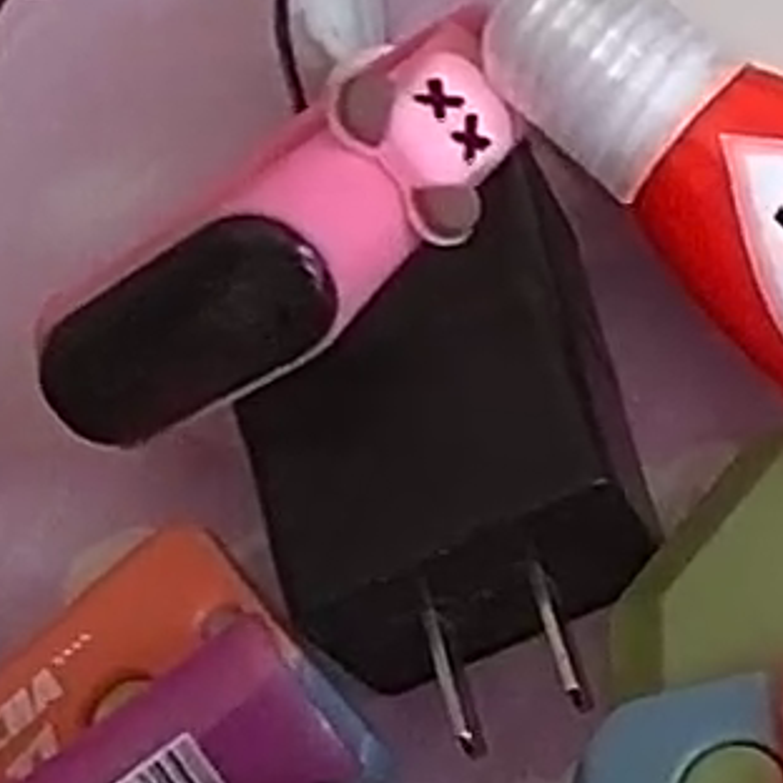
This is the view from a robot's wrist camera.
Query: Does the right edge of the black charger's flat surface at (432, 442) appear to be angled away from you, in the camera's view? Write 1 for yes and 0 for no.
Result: 0
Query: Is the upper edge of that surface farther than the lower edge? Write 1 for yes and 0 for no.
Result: 1
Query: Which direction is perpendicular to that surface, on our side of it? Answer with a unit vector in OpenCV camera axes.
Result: [-0.36, -0.41, -0.84]
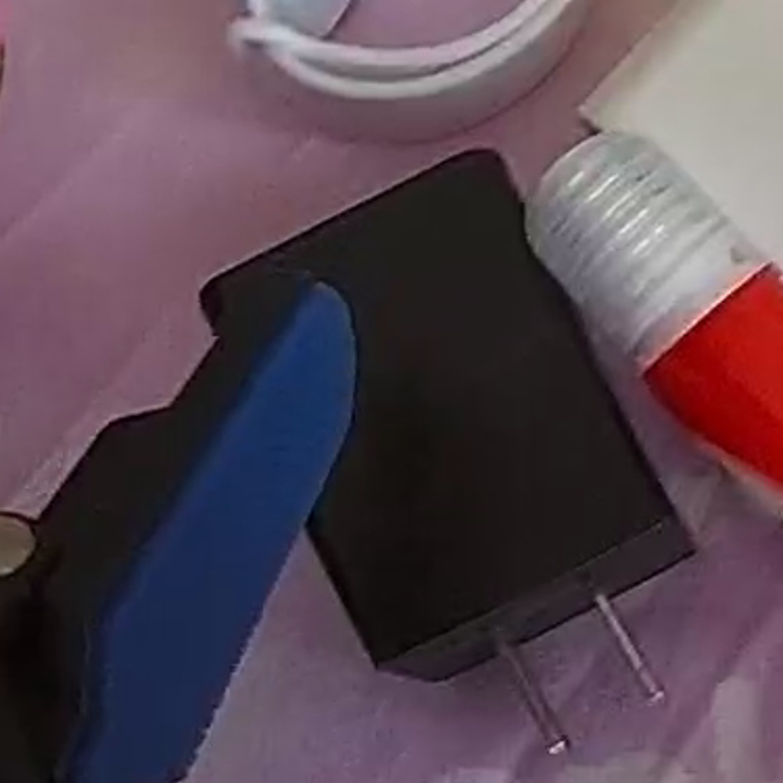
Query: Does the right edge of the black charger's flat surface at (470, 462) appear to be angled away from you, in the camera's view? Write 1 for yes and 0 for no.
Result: 0
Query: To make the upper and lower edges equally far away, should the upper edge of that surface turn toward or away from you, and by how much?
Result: Turn it 8° toward me
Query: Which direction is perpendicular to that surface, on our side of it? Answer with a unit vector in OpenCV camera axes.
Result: [-0.31, -0.19, -0.93]
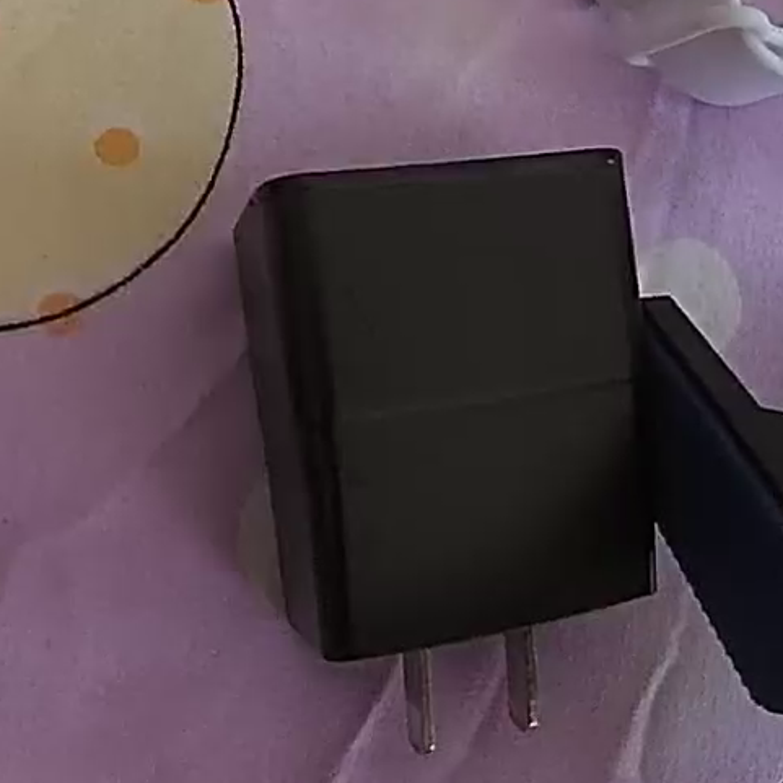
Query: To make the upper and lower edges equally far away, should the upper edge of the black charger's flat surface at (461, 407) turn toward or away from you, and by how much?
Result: Turn it 6° away from me
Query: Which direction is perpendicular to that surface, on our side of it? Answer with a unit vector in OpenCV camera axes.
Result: [0.31, 0.08, -0.95]
